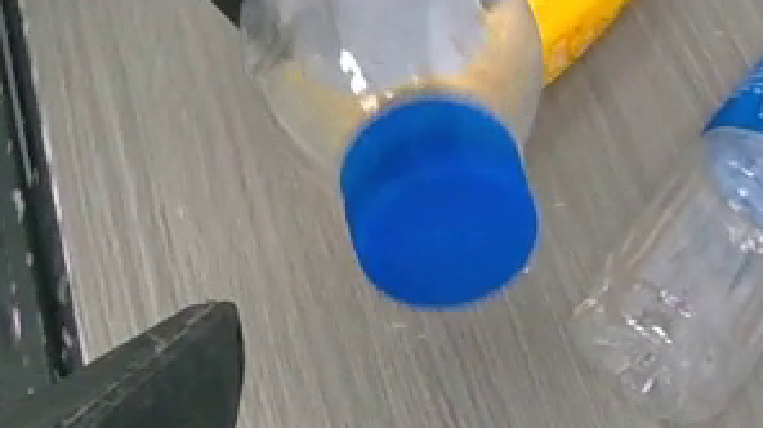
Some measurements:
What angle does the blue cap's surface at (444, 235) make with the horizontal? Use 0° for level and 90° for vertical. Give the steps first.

Normal (right, down, forward): [0.07, 0.46, -0.88]
Up: [-0.05, -0.43, -0.90]
Result: 53 degrees

